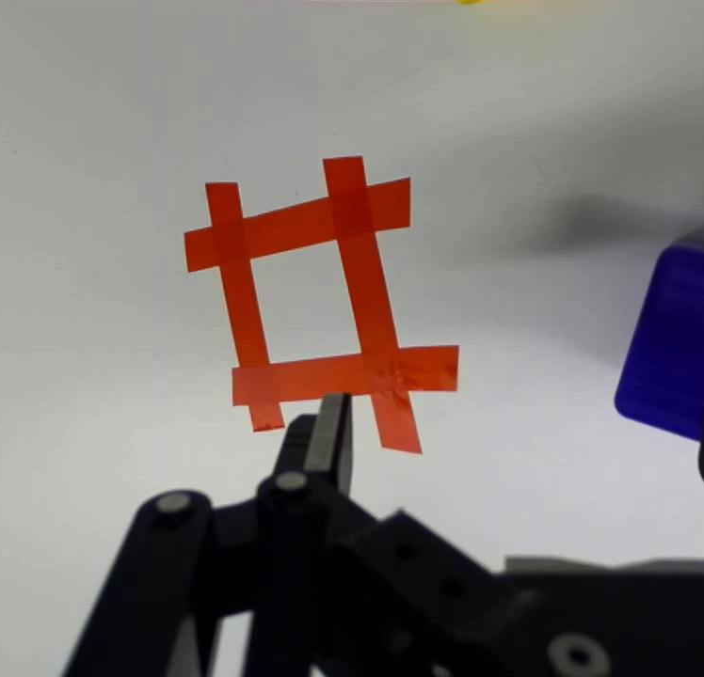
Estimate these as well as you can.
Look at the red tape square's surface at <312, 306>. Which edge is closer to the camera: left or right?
the right edge
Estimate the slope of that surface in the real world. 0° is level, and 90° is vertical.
0°
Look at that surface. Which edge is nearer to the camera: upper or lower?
the upper edge
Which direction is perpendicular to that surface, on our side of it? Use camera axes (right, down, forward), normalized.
(-0.50, 0.18, -0.85)
